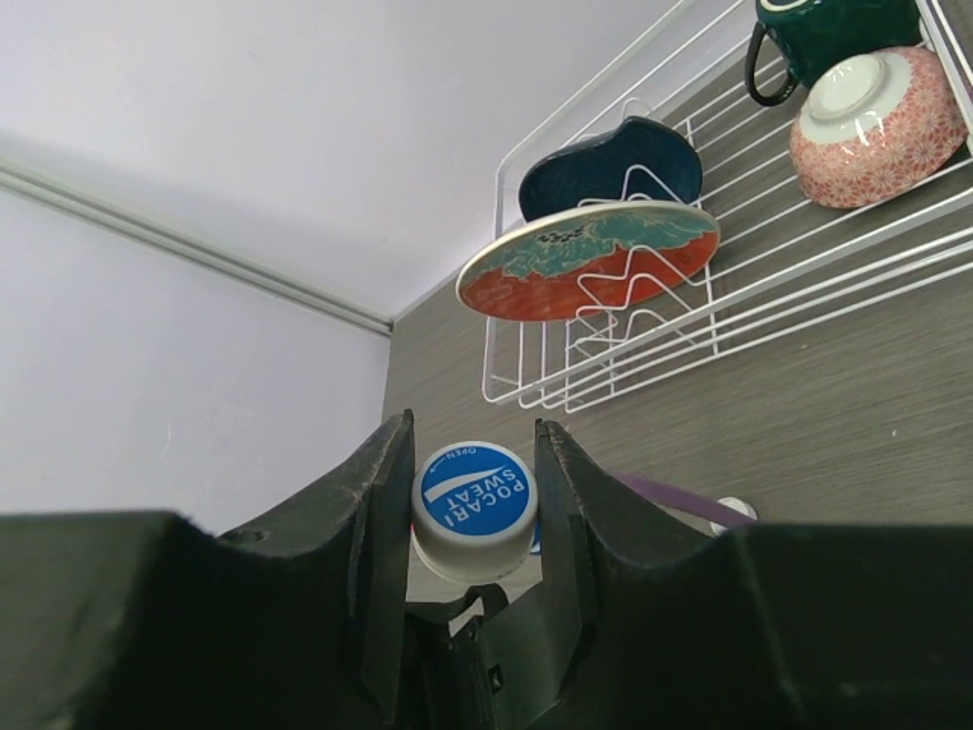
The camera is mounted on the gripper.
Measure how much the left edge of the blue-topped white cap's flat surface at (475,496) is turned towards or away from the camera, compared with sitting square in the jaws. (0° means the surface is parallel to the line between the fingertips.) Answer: 4 deg towards
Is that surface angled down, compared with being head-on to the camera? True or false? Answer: false
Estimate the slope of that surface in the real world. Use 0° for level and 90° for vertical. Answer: 59 deg
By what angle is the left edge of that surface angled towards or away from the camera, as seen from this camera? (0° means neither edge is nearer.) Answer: 4 deg towards
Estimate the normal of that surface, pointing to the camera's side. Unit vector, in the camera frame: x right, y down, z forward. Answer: [0.07, -0.73, -0.68]
